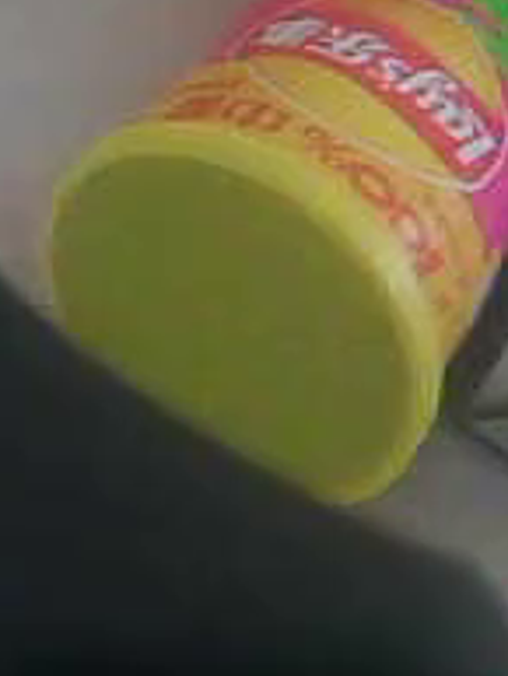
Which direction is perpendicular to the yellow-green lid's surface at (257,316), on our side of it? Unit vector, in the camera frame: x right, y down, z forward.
[-0.42, 0.56, -0.72]

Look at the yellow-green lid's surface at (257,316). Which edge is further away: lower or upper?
lower

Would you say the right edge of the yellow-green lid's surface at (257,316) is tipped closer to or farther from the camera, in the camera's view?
closer

